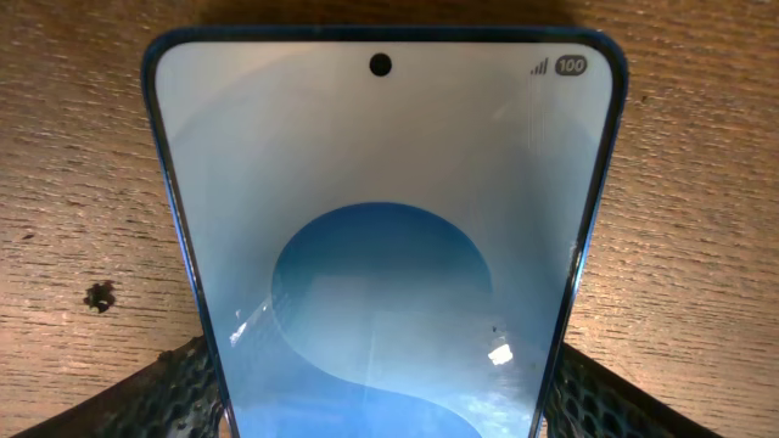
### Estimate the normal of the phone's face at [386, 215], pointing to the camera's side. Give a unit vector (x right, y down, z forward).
x=0.01, y=0.40, z=-0.92

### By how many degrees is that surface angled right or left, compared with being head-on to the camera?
0°

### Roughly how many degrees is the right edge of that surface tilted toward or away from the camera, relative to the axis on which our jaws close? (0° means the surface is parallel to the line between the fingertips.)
away by 1°

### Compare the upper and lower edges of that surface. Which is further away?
lower

